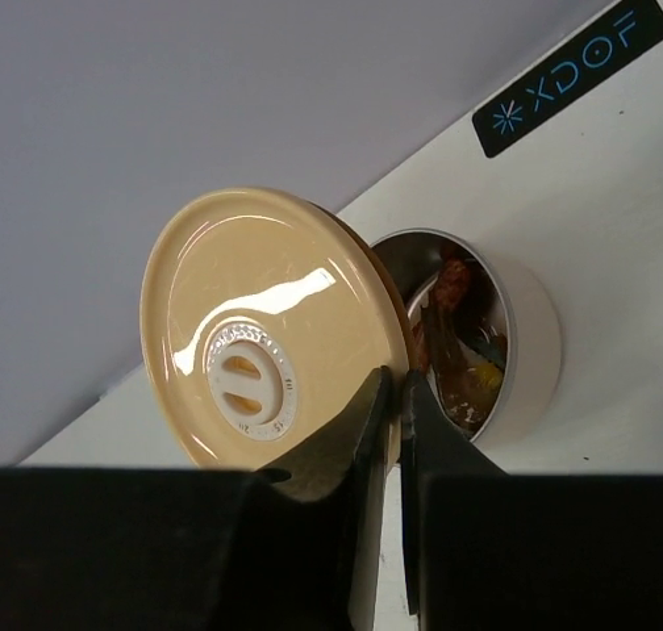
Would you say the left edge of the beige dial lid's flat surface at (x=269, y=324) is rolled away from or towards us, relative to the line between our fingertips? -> Away
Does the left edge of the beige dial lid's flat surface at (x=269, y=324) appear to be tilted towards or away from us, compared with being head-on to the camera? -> Away
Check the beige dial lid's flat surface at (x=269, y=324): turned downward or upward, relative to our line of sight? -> Down
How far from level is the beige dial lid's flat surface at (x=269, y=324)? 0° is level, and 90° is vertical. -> 18°
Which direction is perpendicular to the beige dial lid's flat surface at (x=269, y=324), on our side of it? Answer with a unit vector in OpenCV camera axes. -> (-0.59, 0.18, -0.79)
